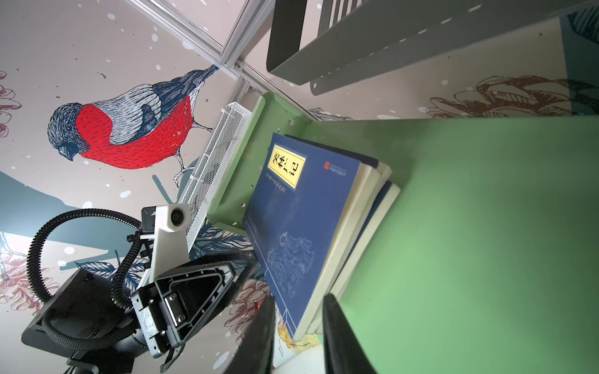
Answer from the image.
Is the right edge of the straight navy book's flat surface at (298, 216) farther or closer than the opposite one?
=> Closer.
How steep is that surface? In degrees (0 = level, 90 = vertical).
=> 8°.
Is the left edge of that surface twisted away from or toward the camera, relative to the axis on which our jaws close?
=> Away from the camera.
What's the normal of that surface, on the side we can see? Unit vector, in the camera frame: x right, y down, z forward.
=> [-0.83, -0.25, -0.50]
